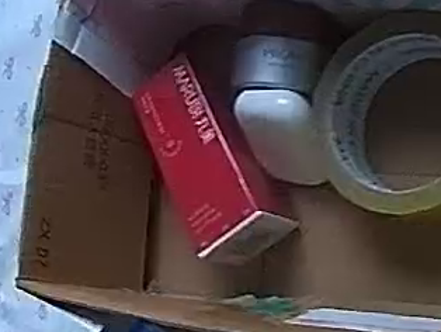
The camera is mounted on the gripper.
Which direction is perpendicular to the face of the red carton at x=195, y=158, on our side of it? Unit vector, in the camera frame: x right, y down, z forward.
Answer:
[-0.55, -0.19, -0.81]
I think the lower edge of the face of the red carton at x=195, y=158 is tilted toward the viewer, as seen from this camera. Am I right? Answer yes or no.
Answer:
Yes
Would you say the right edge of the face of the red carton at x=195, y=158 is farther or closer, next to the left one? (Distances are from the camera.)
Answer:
Closer
